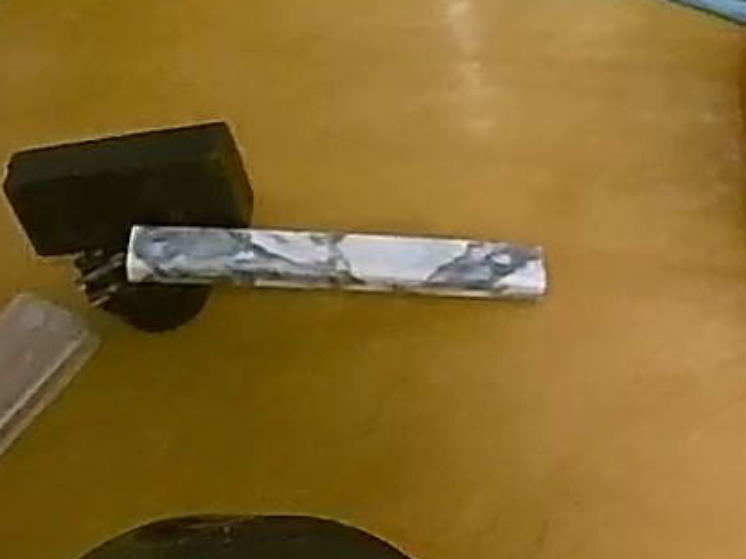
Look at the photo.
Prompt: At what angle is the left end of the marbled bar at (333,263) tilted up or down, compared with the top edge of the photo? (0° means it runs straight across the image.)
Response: up by 3°

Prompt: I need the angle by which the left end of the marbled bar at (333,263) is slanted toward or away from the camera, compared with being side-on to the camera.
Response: 0°

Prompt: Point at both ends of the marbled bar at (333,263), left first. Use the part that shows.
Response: (117,254) and (547,276)

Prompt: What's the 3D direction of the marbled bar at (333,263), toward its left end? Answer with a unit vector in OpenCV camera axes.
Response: x=-1.00, y=-0.05, z=-0.02

